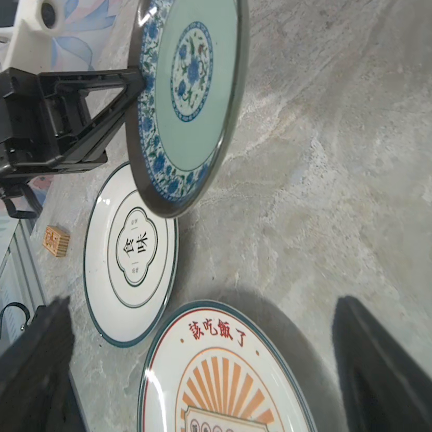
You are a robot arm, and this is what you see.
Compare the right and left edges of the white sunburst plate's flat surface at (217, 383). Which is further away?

left

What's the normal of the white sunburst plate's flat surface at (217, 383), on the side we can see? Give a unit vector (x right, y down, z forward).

(-0.65, -0.02, -0.76)

